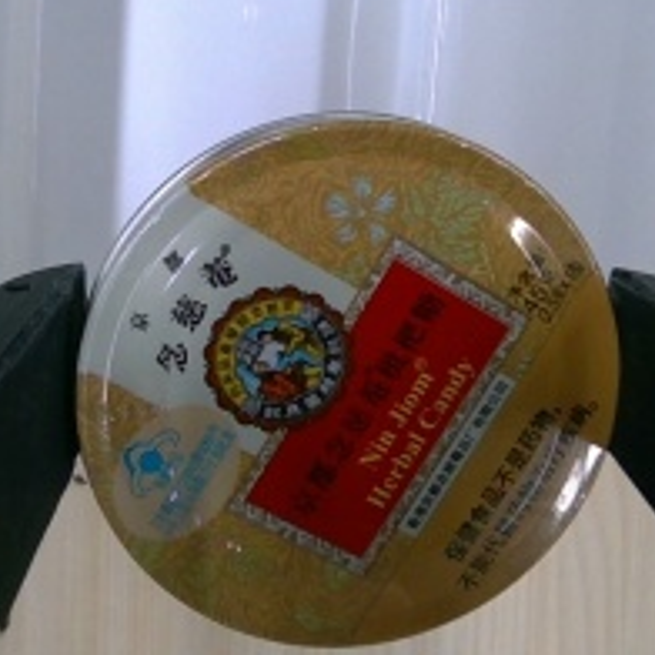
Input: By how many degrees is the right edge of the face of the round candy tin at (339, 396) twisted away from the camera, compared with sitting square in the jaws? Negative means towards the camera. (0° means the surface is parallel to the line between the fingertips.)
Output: 4
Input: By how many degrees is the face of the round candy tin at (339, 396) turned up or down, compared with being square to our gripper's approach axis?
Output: up by 9 deg
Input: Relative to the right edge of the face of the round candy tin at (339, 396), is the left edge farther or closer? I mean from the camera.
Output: closer
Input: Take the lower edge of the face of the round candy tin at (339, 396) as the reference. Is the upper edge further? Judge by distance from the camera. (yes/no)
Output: no
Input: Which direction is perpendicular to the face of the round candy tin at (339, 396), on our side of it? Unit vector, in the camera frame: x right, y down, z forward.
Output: x=0.15, y=0.26, z=-0.96
